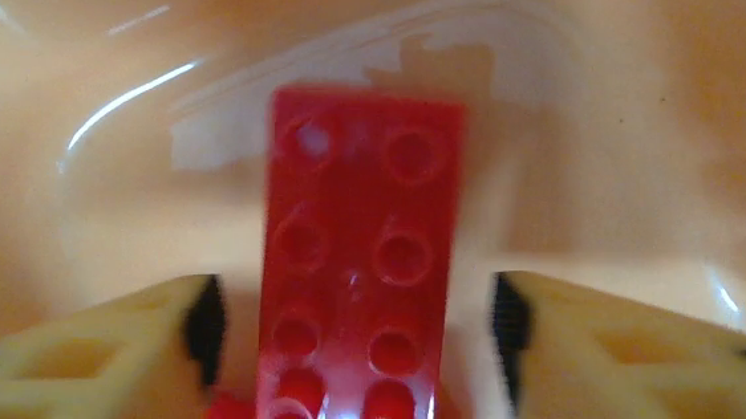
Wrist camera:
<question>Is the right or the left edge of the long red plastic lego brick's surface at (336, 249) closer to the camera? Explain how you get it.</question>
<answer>Normal (right, down, forward): [-0.09, 0.25, -0.96]
Result: The right edge</answer>
